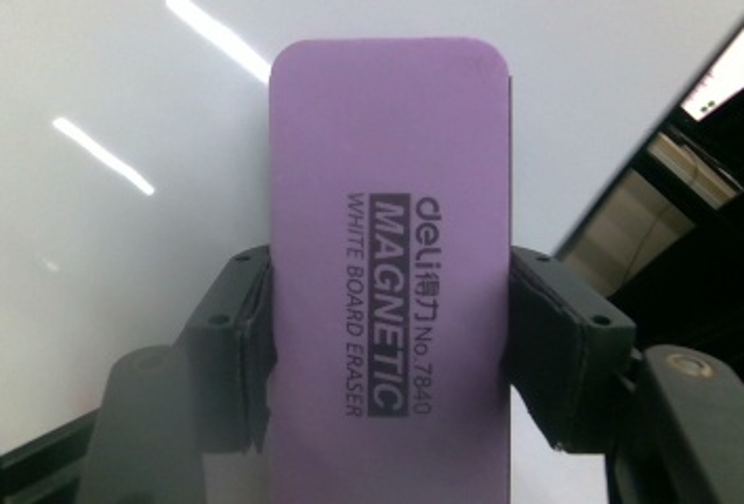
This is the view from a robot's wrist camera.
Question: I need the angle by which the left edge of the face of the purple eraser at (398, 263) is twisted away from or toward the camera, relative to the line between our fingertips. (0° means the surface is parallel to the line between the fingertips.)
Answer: Away by 1°.

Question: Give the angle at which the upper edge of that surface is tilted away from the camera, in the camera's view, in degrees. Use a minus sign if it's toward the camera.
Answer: -6

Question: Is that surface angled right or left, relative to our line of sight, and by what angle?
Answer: Right by 6°.

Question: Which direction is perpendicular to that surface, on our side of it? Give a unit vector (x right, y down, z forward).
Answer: [0.04, 0.08, -1.00]

